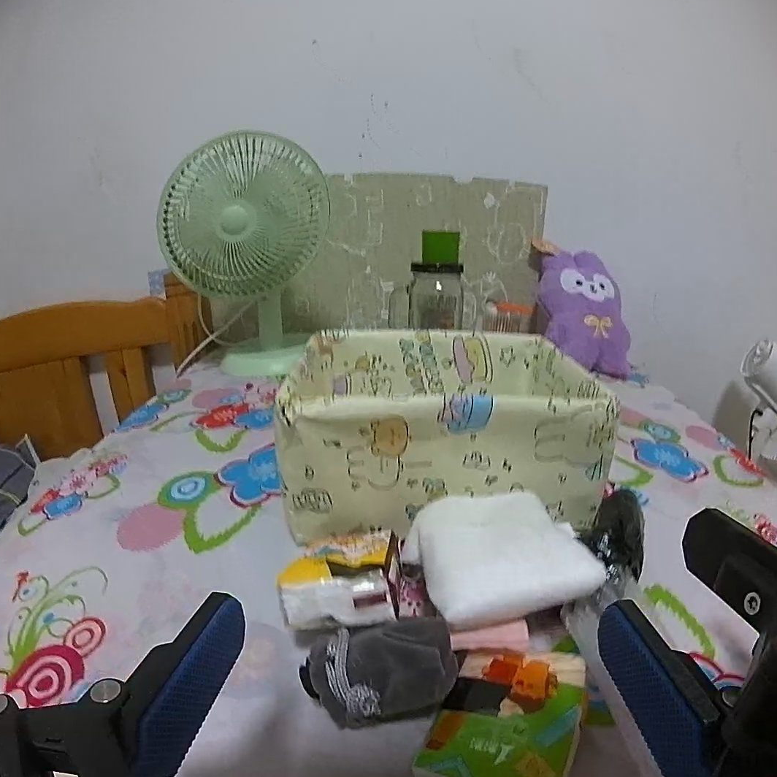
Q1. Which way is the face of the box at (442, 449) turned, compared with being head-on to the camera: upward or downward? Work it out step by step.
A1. Normal (right, down, forward): x=0.05, y=0.38, z=-0.93
Result: downward

